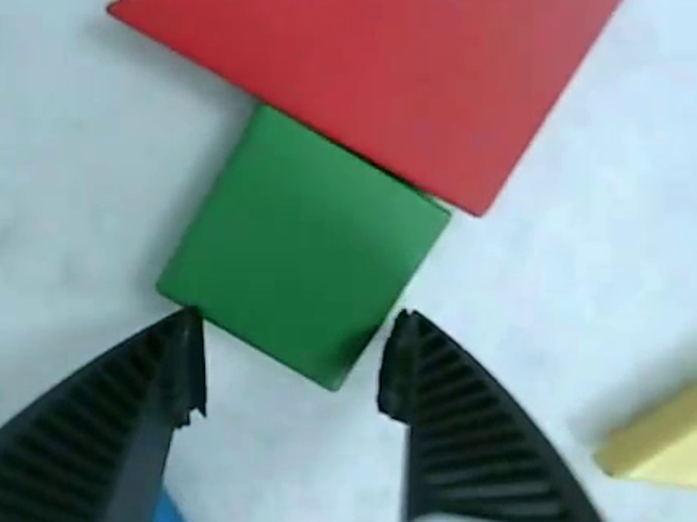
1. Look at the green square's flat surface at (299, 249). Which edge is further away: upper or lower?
lower
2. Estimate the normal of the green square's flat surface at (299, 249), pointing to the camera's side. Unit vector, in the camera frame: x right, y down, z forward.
(0.09, 0.24, -0.97)
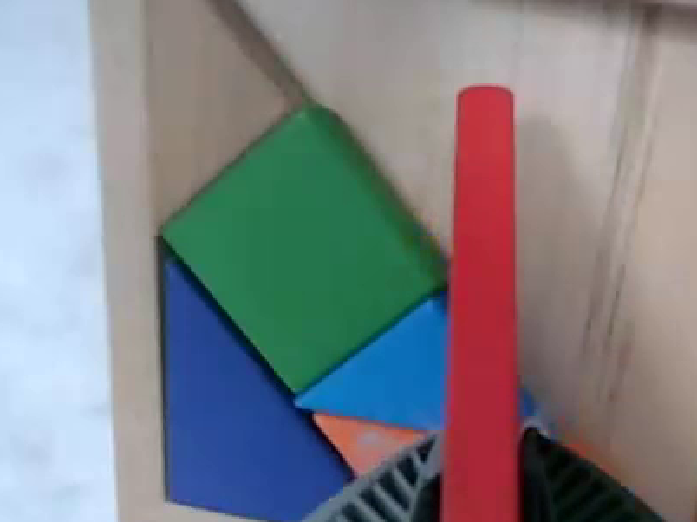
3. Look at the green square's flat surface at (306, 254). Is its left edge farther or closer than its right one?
farther
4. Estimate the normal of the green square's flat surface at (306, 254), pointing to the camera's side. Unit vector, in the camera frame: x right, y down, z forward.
(-0.30, 0.21, -0.93)
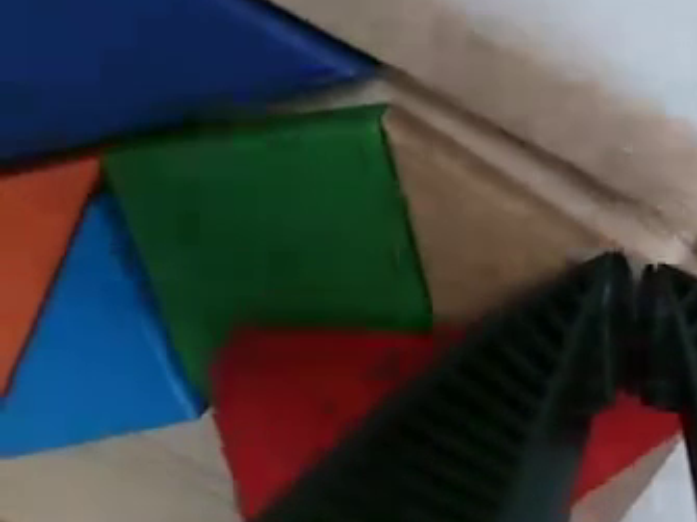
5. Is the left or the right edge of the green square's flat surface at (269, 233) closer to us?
right
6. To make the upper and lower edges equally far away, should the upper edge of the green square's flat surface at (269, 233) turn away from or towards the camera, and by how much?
turn it 30 deg away from the camera
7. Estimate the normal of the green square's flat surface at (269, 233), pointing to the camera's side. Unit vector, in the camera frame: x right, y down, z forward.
(-0.28, 0.49, -0.83)
